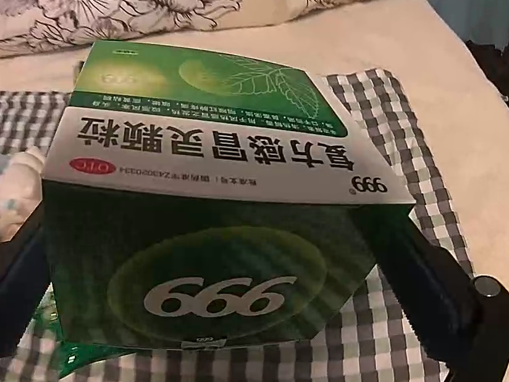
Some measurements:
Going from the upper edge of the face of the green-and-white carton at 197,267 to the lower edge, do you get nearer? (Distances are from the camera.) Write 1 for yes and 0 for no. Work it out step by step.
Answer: Normal (right, down, forward): x=0.21, y=0.66, z=-0.72
Result: 0
